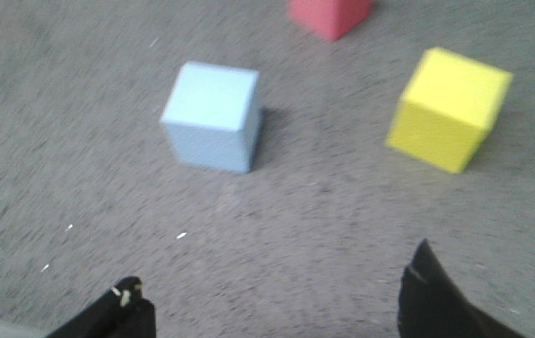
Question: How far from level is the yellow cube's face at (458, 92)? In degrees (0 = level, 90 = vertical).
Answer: 1 degree

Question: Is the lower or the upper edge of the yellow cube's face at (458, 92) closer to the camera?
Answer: lower

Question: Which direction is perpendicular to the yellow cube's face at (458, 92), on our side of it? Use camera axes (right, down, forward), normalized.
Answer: (-0.02, -0.54, -0.84)

